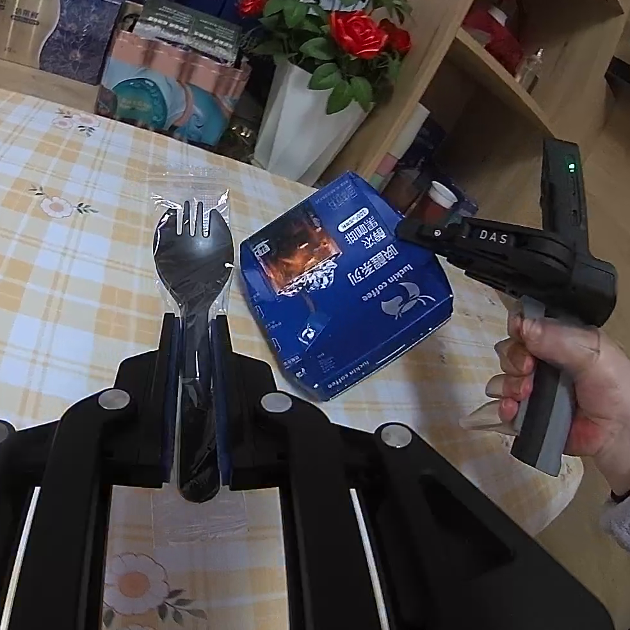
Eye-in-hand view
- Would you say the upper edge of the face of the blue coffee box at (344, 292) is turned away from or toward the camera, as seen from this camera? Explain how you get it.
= Normal (right, down, forward): [-0.28, -0.19, -0.94]
Result: away
